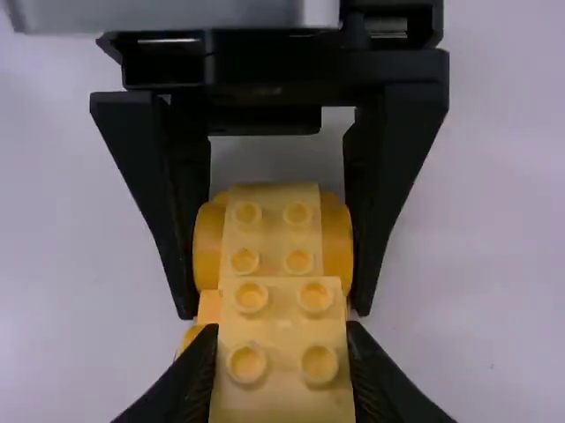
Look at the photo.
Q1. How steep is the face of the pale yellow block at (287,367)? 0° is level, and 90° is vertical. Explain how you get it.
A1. Normal (right, down, forward): (-0.01, -0.57, -0.82)
Up: (-0.03, -0.50, -0.86)
Result: 4 deg.

